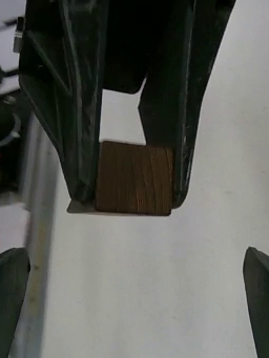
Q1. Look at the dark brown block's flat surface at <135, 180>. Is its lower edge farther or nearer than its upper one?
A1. Nearer.

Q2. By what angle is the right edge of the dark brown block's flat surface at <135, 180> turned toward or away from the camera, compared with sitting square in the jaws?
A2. 20 degrees away from the camera.

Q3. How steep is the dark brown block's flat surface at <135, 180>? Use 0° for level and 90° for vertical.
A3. 45 degrees.

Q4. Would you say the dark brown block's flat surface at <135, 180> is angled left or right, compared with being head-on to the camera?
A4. Right.

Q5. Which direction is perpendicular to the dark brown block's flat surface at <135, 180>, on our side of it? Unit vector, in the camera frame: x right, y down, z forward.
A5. [0.31, -0.17, -0.94]

